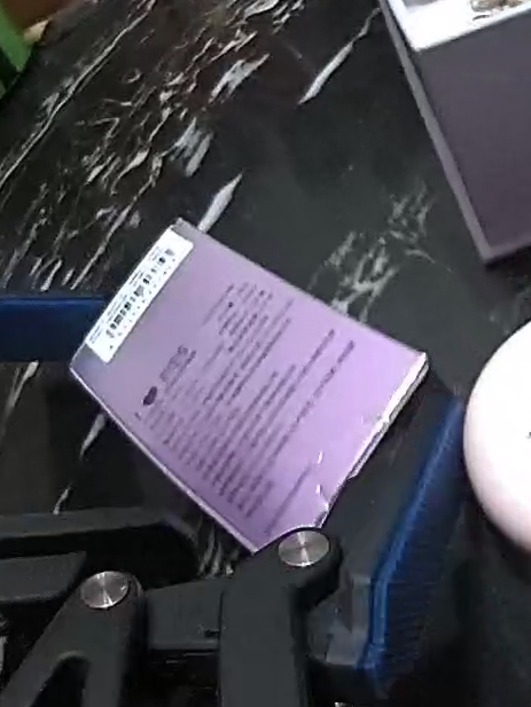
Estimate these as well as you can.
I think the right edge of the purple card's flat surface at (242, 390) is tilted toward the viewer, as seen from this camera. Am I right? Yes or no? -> Yes
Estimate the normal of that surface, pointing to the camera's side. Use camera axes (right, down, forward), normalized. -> x=-0.49, y=-0.45, z=-0.75
